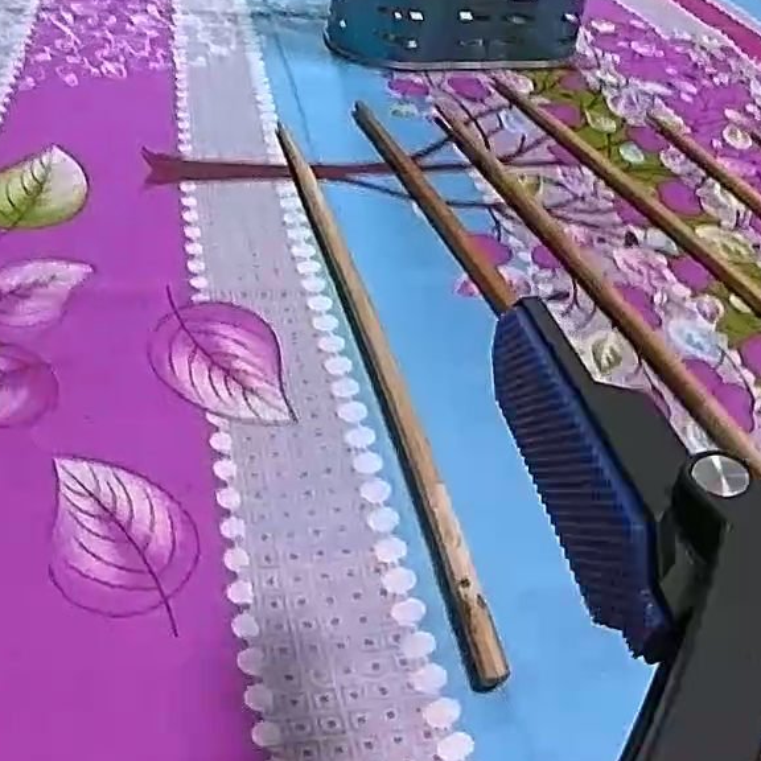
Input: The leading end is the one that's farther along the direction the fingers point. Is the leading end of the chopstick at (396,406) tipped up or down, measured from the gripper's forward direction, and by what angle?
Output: 11° up.
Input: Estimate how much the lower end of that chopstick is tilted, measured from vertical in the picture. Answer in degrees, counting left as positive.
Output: -21
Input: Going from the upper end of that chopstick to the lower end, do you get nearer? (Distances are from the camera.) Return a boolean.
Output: True
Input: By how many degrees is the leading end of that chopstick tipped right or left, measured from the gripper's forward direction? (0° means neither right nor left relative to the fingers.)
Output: 8° left.
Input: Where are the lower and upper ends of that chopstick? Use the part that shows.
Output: (501,684) and (285,122)
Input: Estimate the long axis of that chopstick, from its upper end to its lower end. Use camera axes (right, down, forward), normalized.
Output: x=0.27, y=0.72, z=-0.64
